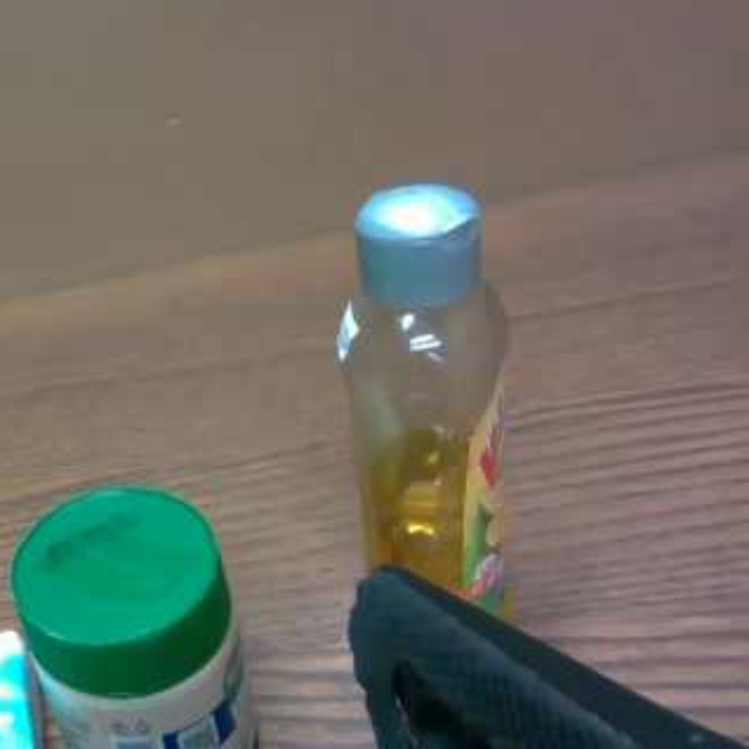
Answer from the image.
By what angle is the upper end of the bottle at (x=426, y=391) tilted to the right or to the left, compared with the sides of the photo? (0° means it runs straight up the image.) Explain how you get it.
Ends: upper (x=418, y=185); lower (x=433, y=607)
Result: Left by 2 degrees
